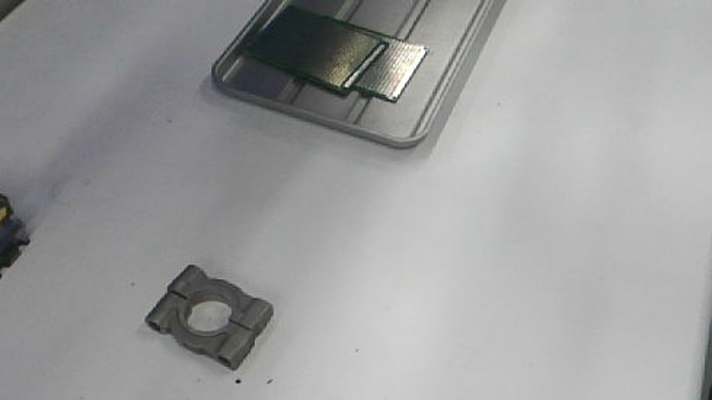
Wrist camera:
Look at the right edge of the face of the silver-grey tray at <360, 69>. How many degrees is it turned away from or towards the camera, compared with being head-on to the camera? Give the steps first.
Normal (right, down, forward): (0.04, -0.67, -0.74)
Result: 4 degrees away from the camera.
